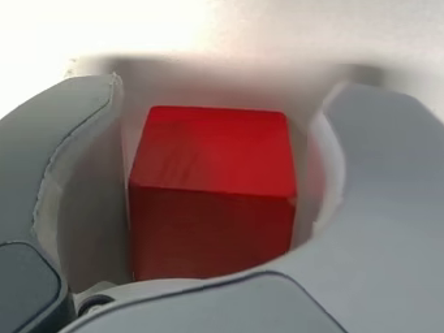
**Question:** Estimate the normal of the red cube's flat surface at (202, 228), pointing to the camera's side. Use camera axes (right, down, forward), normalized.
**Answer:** (0.00, 0.53, -0.85)

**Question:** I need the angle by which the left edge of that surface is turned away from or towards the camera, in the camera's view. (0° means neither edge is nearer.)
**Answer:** 3° away from the camera

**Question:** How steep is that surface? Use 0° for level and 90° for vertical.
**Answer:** 5°

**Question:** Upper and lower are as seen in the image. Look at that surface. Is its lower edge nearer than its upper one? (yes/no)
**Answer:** no

